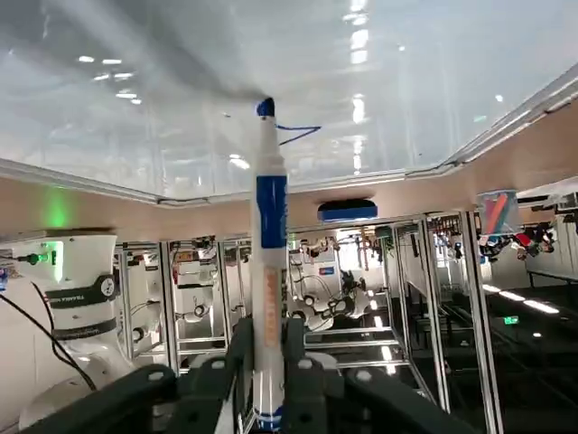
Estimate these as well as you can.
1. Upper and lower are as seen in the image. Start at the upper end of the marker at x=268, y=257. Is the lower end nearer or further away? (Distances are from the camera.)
further away
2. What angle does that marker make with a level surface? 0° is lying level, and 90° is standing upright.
79°
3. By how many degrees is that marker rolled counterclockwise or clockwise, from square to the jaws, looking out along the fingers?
1° clockwise
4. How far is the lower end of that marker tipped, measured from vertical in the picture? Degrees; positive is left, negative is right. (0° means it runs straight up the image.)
0
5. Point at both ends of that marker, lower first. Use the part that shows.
x=267, y=431 and x=270, y=98
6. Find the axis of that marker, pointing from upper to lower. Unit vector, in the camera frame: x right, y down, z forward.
x=-0.01, y=1.00, z=0.08
